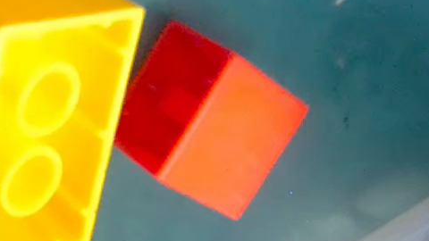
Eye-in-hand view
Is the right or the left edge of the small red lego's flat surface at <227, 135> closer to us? the left edge
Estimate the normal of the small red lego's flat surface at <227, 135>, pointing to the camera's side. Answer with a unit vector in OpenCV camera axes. [0.74, 0.50, -0.45]
